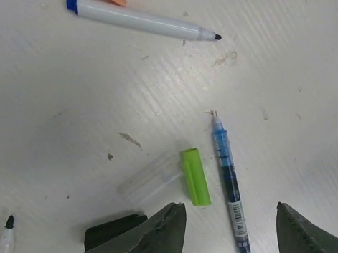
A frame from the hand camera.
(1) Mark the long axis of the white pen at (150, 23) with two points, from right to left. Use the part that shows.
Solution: (221, 37) and (67, 6)
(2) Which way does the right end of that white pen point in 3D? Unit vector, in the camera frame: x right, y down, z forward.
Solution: (0.98, 0.04, 0.19)
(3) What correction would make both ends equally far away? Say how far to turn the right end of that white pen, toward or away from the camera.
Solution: turn it toward the camera by 7 degrees
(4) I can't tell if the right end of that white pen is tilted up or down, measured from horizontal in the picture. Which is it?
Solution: down
